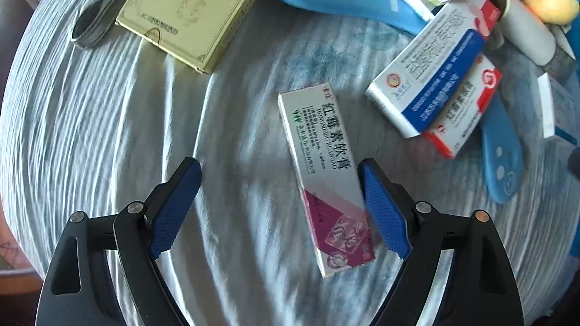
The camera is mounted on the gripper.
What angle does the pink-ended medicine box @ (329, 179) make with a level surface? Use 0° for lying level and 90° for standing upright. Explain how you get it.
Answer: Ends: upper (302, 87); lower (351, 270)
Axis, lower to upper (right, down, forward): (-0.25, -0.97, 0.00)
Up: (0.02, -0.03, -1.00)
Result: 1°.
